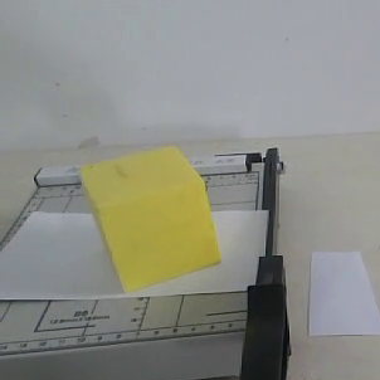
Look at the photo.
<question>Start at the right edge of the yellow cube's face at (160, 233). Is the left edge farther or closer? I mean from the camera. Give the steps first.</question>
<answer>Normal (right, down, forward): (0.29, 0.38, -0.88)
Result: closer</answer>
